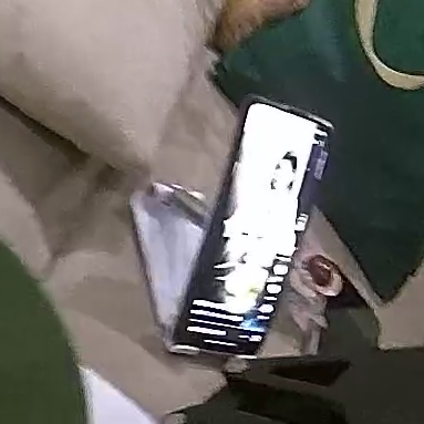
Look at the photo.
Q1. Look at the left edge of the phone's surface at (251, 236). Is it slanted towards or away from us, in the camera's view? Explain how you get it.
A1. Normal (right, down, forward): (0.48, 0.32, -0.82)
Result: towards

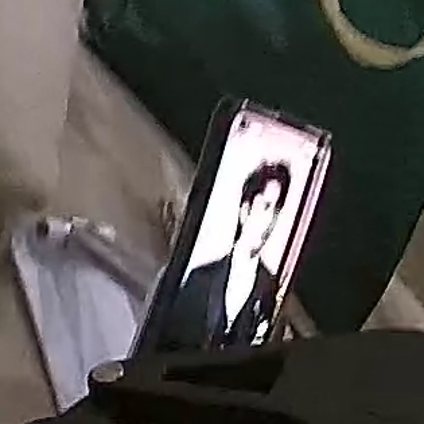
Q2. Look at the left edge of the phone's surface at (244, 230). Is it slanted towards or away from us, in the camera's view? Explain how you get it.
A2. Normal (right, down, forward): (0.65, 0.30, -0.69)
Result: towards

